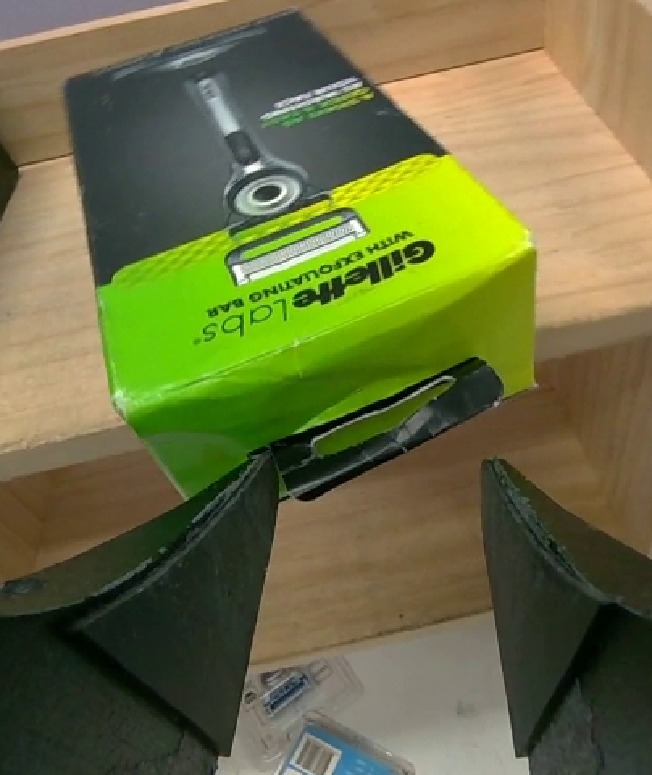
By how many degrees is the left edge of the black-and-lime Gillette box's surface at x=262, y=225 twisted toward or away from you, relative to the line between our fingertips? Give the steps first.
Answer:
Normal (right, down, forward): x=-0.22, y=-0.61, z=-0.76
Line between the fingertips: x=0.99, y=0.01, z=-0.13
Result: away by 7 degrees
